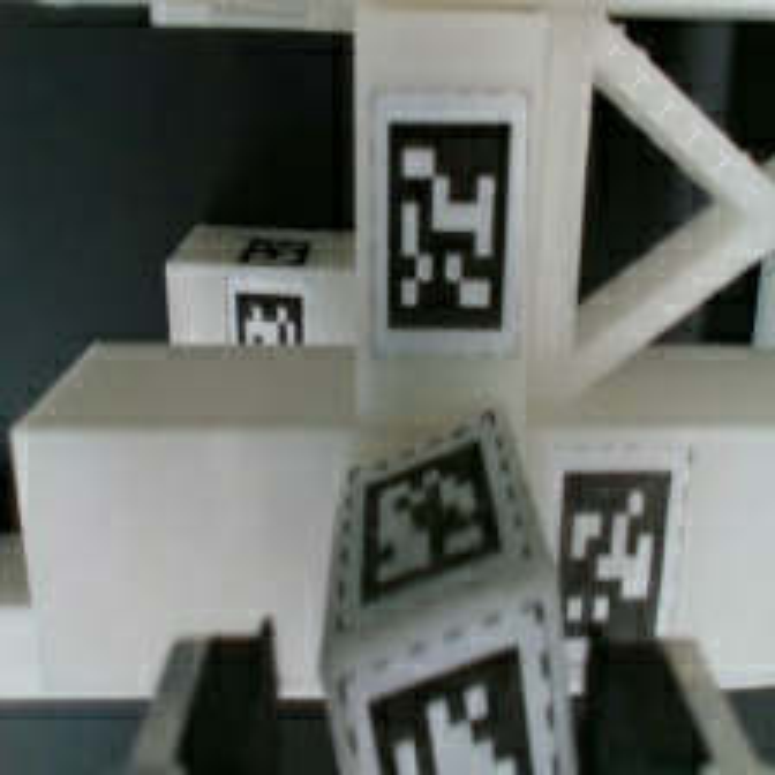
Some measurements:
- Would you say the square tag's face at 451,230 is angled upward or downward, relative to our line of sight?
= down
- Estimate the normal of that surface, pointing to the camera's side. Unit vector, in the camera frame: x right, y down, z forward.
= [0.01, 0.34, -0.94]
